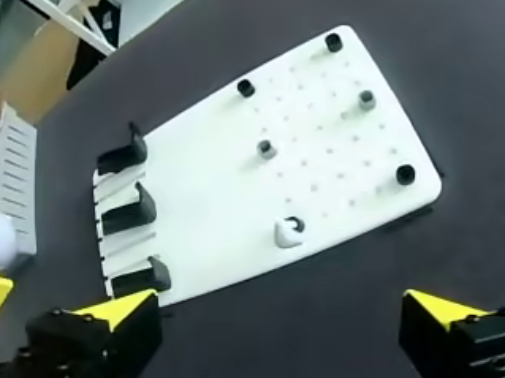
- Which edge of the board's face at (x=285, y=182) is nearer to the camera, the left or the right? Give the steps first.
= Normal (right, down, forward): (-0.44, -0.23, -0.87)
Result: right
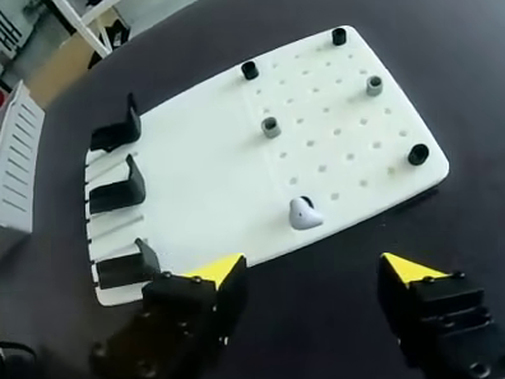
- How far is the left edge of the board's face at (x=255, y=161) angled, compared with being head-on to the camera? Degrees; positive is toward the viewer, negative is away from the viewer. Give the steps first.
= Normal (right, down, forward): (-0.32, -0.28, -0.90)
Result: -19
